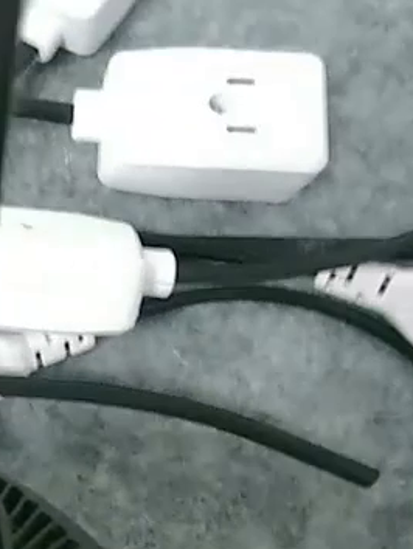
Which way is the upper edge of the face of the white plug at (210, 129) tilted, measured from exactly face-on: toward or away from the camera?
Away from the camera
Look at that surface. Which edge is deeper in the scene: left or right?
The right edge
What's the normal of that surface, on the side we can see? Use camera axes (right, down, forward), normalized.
x=0.20, y=-0.24, z=-0.95
